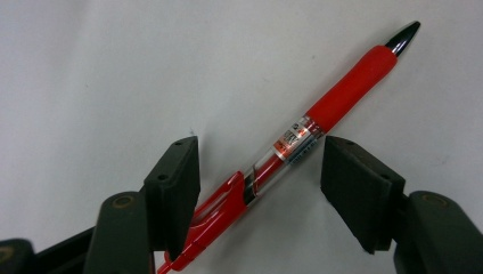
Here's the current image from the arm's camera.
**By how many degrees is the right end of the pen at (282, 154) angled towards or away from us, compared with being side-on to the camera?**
towards us by 5°

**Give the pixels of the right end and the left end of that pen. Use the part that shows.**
(419, 22) and (157, 272)

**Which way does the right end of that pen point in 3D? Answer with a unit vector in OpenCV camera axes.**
[0.70, -0.70, -0.12]

